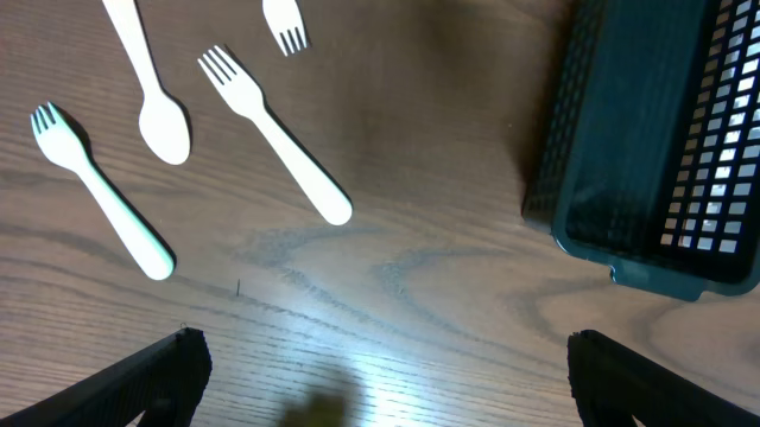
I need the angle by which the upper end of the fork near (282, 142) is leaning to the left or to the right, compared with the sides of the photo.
40 deg to the left
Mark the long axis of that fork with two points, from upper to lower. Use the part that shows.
(206, 52) and (347, 221)
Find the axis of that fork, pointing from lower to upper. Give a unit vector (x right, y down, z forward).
x=-0.64, y=-0.77, z=-0.01
